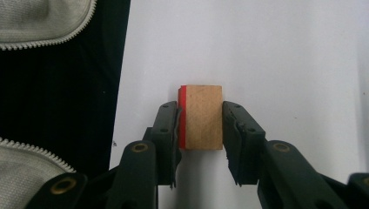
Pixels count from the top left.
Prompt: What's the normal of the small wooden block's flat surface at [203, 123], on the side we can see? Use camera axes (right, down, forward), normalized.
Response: (0.03, -0.29, -0.96)

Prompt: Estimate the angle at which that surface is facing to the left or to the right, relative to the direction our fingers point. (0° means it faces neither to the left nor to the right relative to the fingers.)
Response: 2° to the right

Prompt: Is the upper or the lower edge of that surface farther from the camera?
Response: The upper edge

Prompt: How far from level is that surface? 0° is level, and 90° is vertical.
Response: 9°

